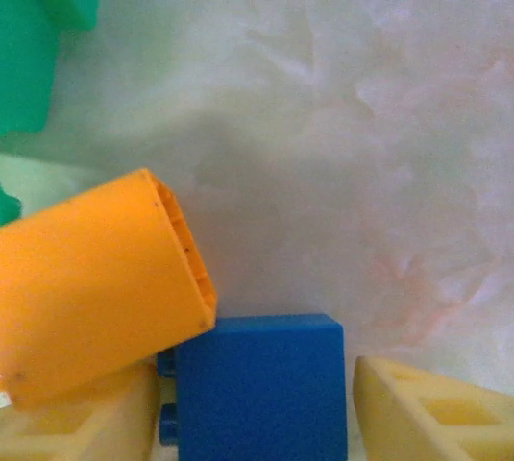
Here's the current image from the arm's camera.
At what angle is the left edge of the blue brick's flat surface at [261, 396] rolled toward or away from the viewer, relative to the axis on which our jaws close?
toward by 3°
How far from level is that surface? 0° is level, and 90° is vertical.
1°
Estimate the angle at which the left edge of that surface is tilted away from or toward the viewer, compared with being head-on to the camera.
toward by 4°
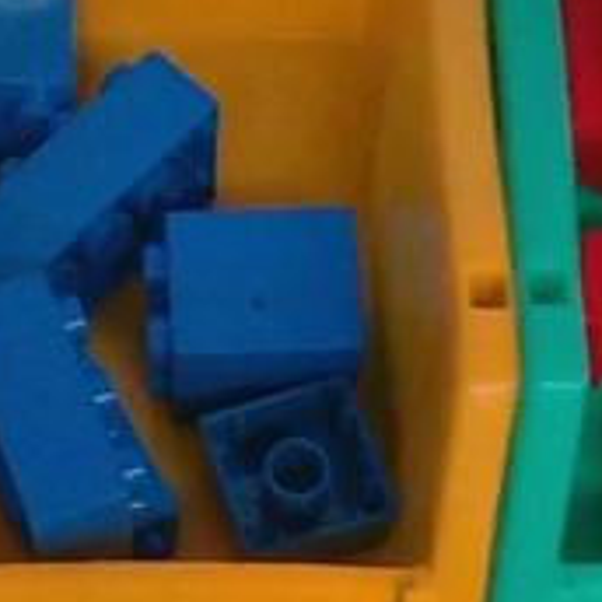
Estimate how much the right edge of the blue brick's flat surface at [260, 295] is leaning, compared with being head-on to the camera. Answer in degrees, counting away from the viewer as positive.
3
